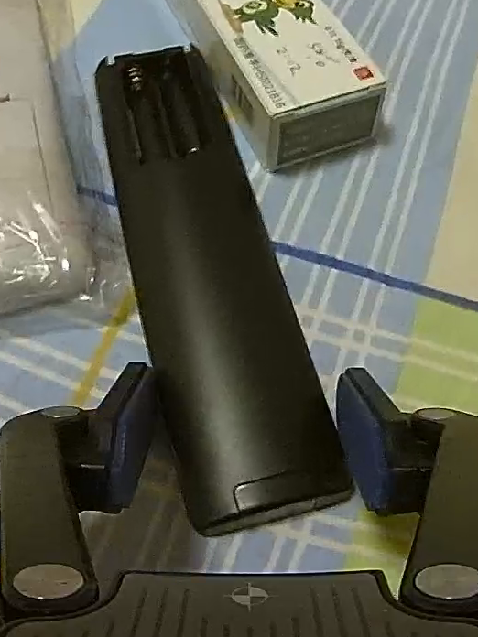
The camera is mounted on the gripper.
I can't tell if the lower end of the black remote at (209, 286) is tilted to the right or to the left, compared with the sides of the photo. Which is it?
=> right
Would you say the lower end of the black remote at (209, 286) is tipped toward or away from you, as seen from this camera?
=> toward
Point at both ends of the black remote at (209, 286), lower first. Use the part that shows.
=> (284, 521) and (139, 49)
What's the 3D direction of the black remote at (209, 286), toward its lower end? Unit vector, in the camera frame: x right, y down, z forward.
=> (0.28, 0.87, -0.41)
